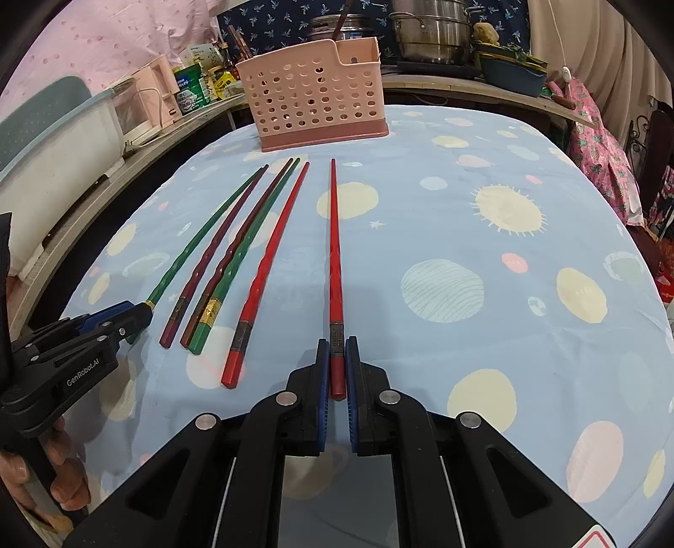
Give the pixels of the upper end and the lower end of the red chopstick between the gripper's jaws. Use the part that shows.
(332,158) and (338,401)
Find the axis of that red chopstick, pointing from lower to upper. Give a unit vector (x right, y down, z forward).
[-0.02, -0.74, 0.67]
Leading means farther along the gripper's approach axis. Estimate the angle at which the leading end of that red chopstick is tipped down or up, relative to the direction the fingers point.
35° up.
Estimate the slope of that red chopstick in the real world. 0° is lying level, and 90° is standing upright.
1°.
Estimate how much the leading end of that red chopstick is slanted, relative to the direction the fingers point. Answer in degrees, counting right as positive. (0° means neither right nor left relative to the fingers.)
-2
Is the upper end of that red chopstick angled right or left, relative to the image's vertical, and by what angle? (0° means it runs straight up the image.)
1° left.
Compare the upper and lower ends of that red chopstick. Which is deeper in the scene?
Upper.
